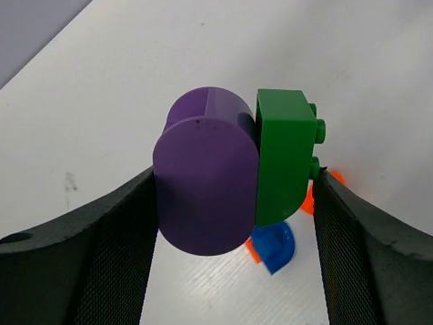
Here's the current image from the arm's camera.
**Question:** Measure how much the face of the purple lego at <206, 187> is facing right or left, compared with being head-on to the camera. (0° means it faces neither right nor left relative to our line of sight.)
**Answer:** 7° left

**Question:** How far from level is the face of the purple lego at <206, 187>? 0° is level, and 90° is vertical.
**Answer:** 37°

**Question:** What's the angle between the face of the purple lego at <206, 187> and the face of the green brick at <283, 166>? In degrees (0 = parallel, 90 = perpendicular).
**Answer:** 2°

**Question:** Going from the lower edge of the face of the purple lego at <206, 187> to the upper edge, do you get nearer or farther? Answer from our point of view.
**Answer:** Nearer

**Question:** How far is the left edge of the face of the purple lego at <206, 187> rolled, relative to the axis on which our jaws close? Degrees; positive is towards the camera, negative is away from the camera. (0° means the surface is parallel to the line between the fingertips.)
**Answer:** 1

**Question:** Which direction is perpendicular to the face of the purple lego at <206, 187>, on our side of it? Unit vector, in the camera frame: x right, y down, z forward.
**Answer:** [-0.08, 0.46, -0.89]

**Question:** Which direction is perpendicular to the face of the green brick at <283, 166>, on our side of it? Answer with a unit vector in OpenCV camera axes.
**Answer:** [-0.04, 0.45, -0.89]

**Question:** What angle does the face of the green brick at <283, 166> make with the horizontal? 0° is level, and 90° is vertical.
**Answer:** 37°

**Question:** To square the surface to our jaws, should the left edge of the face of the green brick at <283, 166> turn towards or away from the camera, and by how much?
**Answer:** Turn it 3° away from the camera

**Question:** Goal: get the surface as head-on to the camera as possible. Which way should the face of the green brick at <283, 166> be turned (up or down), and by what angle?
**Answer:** Turn it 27° up

